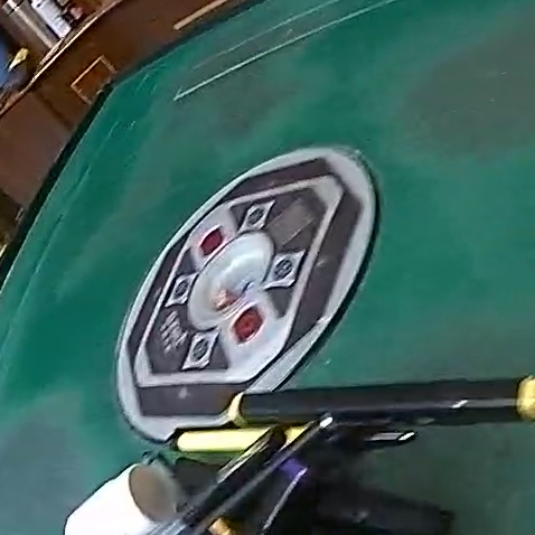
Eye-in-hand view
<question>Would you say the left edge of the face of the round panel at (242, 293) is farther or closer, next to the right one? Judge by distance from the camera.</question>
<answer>Farther</answer>
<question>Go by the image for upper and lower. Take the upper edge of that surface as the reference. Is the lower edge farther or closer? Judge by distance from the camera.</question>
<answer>Closer</answer>
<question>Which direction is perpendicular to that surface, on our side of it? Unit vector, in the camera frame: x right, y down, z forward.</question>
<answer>(-0.61, -0.58, -0.54)</answer>
